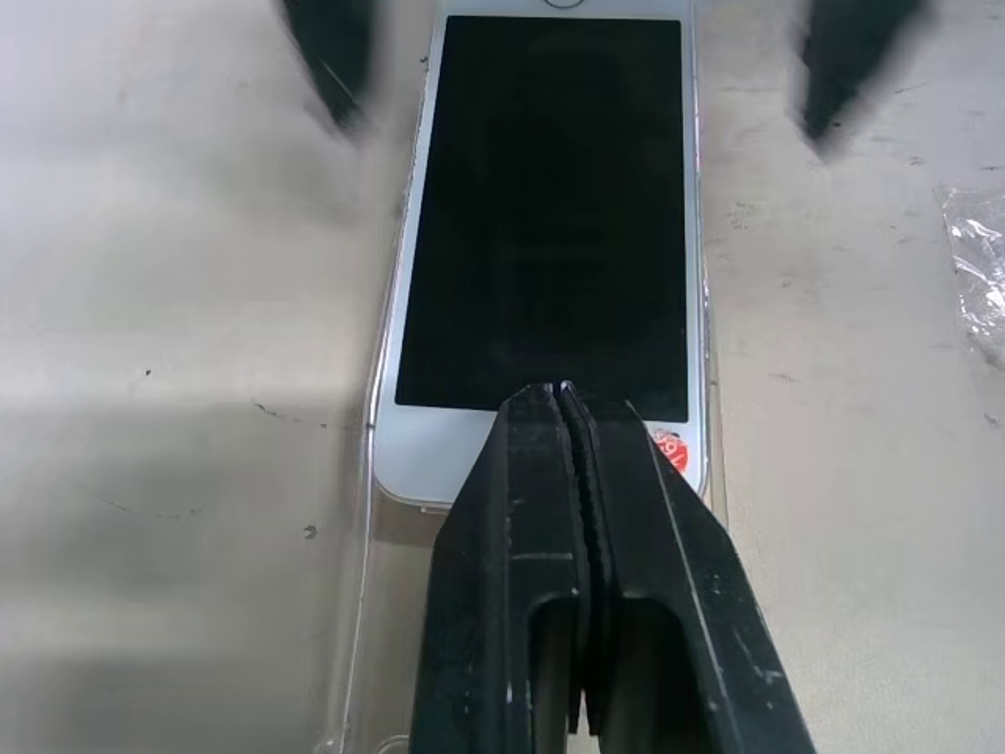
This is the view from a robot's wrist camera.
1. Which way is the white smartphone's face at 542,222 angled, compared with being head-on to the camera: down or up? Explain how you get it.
Normal (right, down, forward): (-0.06, -0.32, -0.95)
Result: up
